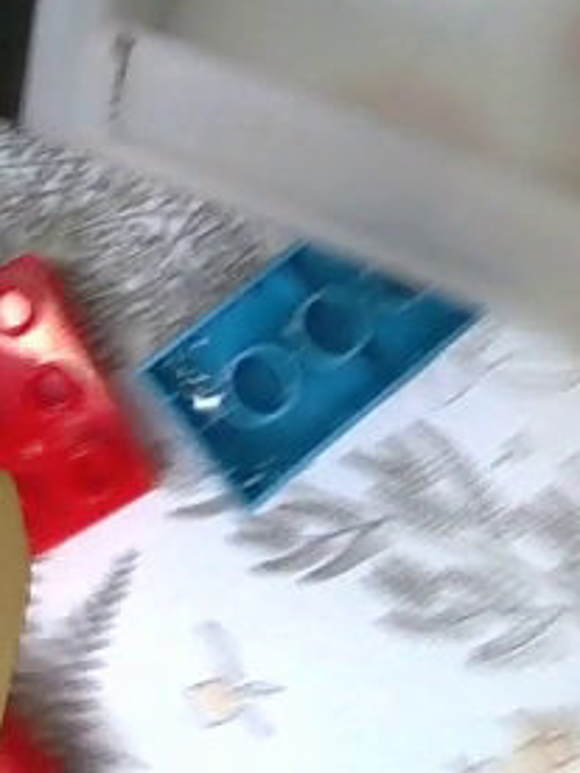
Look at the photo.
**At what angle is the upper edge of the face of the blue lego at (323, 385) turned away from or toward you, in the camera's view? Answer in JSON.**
{"direction": "toward", "degrees": 3}

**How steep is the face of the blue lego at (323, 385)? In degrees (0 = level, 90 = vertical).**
7°.

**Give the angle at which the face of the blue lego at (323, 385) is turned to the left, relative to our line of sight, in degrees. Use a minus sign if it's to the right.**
5

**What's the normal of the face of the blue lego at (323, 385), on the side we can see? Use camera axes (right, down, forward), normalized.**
(-0.11, 0.06, -0.99)

